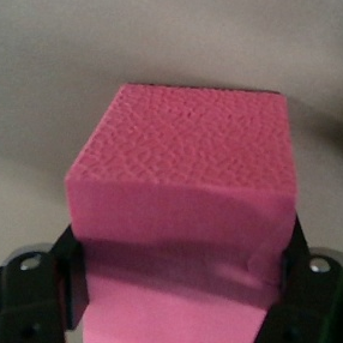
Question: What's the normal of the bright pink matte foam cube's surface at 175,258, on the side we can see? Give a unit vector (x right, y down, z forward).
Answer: (-0.14, 0.59, -0.80)

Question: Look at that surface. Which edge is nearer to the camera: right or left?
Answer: Right.

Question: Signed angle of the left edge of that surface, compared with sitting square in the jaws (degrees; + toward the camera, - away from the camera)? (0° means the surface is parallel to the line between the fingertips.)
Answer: -3

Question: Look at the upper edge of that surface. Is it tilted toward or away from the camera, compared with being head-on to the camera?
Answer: Toward.

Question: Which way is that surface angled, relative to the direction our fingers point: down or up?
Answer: Down.

